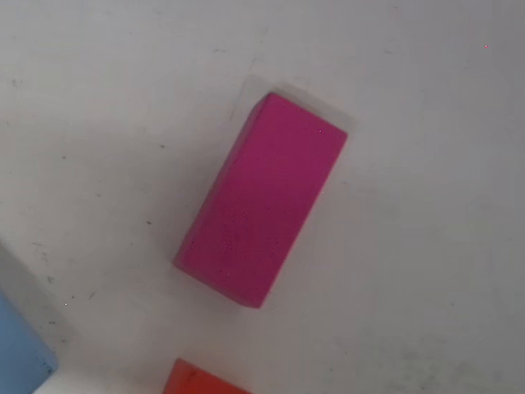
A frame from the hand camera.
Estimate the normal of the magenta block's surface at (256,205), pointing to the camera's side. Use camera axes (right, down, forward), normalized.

[0.42, -0.13, -0.90]

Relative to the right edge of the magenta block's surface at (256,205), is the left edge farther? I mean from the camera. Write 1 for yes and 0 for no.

0

